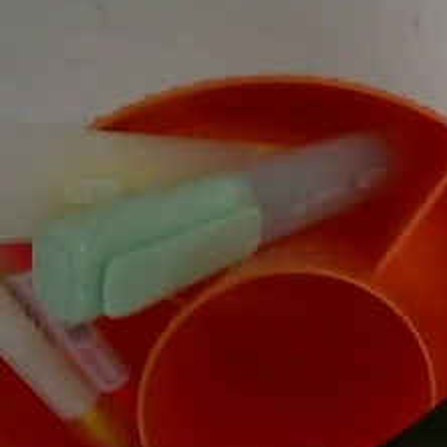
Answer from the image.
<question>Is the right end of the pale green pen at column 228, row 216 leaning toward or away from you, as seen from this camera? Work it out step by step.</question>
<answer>Ends: right column 389, row 151; left column 35, row 294
Axis, left to right (right, down, forward): x=0.75, y=-0.35, z=0.56
Result: Away.</answer>
